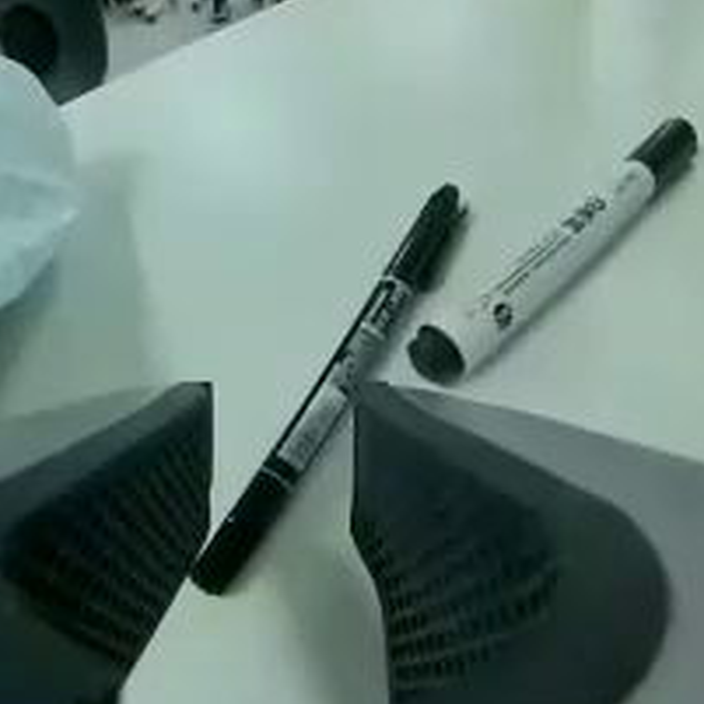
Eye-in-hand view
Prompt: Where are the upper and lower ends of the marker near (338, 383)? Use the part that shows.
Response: (453, 187) and (199, 586)

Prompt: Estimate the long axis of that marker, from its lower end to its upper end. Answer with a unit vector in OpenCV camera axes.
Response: (0.48, -0.76, 0.44)

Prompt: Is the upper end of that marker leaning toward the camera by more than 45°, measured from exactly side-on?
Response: No

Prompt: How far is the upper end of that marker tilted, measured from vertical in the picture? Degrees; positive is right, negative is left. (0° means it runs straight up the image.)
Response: 32

